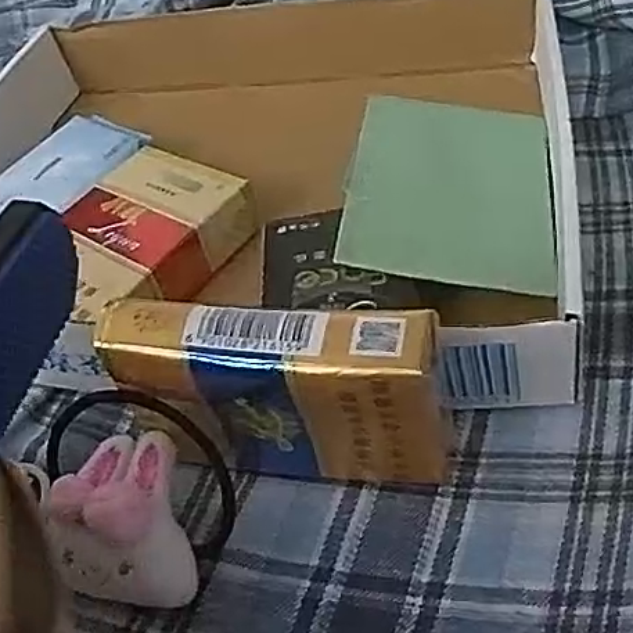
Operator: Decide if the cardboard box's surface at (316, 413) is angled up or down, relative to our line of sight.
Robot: Down.
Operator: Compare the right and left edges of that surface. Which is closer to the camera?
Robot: The right edge.
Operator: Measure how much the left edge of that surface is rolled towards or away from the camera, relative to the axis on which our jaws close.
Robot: Away from the camera by 6°.
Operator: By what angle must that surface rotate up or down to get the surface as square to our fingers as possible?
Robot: Turn it up by 11°.
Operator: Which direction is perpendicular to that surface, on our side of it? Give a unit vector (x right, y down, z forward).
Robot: (-0.20, 0.75, -0.63)
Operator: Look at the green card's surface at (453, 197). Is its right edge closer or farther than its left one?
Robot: Farther.
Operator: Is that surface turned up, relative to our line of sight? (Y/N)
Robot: Y
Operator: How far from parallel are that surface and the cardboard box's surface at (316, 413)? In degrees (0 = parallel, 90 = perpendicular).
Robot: 90°.
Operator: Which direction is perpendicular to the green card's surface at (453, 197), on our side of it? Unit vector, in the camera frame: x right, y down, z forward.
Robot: (0.09, -0.63, -0.78)
